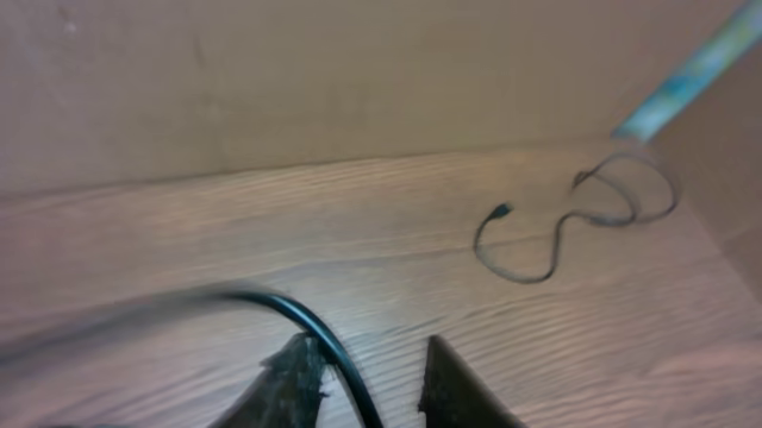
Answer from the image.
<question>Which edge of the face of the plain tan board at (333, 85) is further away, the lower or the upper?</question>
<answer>Lower</answer>
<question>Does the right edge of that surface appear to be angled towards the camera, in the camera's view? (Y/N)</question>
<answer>N</answer>
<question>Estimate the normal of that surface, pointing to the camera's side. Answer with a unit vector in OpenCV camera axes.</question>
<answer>x=0.26, y=0.84, z=-0.48</answer>
